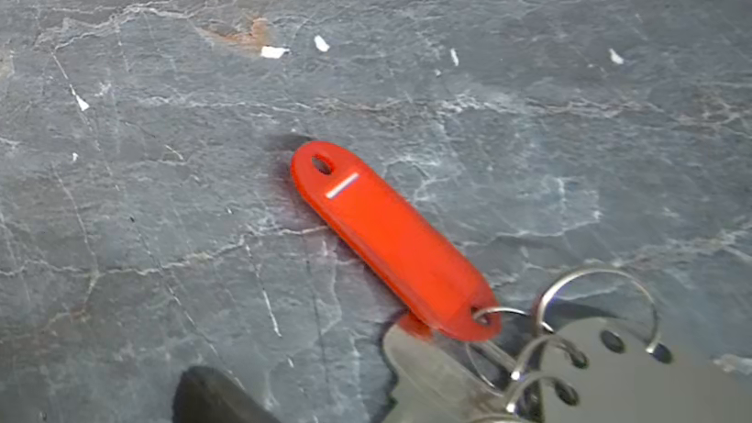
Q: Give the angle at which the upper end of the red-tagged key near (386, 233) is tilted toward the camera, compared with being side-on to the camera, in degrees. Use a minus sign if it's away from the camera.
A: 1
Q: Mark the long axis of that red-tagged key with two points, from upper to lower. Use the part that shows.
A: (302, 146) and (488, 338)
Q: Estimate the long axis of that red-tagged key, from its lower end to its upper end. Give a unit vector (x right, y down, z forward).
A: x=-0.63, y=-0.78, z=0.00
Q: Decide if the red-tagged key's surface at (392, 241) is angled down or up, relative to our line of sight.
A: Up.
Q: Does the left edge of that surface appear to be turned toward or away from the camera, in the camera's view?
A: Toward.
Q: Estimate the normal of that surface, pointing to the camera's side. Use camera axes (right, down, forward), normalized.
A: x=0.53, y=-0.42, z=-0.74
